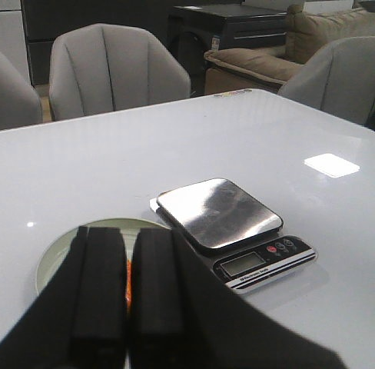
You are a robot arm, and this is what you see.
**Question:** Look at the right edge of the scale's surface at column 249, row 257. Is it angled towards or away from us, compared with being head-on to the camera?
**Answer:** away

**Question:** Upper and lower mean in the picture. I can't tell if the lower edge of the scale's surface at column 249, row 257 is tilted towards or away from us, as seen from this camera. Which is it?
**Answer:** towards

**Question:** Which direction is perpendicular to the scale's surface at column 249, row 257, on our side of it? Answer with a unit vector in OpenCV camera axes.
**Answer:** x=0.14, y=-0.80, z=-0.59

